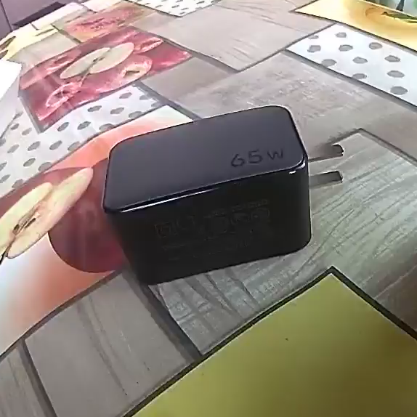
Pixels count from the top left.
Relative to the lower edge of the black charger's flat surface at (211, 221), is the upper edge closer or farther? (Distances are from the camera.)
closer

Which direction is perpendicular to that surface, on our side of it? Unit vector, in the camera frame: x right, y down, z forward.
(0.09, 0.64, -0.76)

